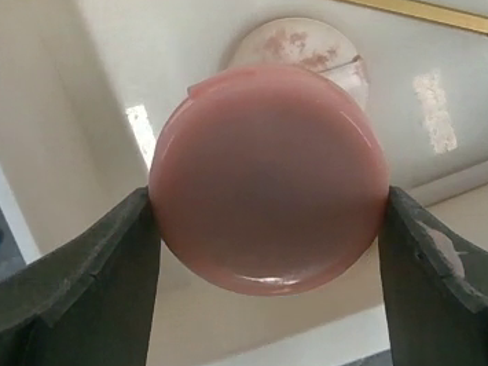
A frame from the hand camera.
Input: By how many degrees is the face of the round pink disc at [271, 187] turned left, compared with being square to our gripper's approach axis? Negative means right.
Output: -1
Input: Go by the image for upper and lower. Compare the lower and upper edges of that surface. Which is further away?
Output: The lower edge.
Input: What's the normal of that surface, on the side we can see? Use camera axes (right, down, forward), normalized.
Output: x=-0.03, y=0.36, z=-0.93
